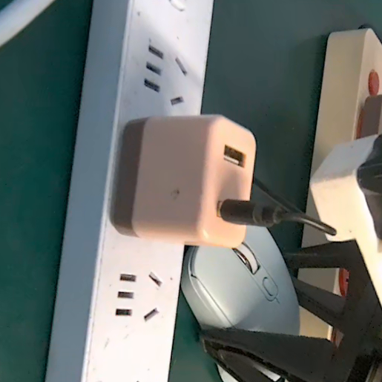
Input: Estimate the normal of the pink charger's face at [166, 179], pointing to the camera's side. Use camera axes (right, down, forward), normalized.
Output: x=-0.60, y=-0.17, z=-0.78
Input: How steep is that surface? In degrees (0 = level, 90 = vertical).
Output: 83 degrees
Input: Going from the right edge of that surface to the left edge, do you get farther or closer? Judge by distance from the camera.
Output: farther
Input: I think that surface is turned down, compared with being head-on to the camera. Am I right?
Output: no
